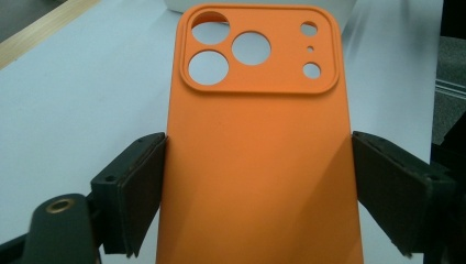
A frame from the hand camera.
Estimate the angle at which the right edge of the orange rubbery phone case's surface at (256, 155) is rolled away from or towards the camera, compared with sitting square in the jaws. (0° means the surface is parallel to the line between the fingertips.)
0 degrees

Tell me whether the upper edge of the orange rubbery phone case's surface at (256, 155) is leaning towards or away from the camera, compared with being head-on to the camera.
Away

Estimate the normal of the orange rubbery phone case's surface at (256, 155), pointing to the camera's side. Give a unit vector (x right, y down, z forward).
(-0.01, -0.25, -0.97)

